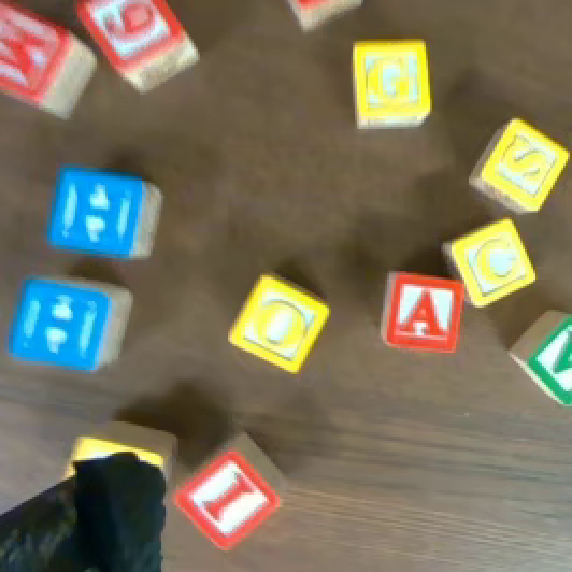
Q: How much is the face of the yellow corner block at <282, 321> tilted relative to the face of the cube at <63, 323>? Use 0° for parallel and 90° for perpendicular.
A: 1 degree
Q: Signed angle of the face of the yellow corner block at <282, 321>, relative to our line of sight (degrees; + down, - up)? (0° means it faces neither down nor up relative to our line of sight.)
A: 6
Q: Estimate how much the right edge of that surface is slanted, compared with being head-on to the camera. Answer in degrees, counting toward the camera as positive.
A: 5
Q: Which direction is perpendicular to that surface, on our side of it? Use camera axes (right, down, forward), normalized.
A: x=-0.08, y=0.05, z=-1.00
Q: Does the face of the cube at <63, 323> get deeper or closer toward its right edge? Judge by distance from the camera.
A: closer
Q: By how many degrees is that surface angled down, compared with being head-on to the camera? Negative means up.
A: 4
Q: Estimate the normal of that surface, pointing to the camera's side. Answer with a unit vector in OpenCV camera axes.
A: x=-0.09, y=0.03, z=-1.00
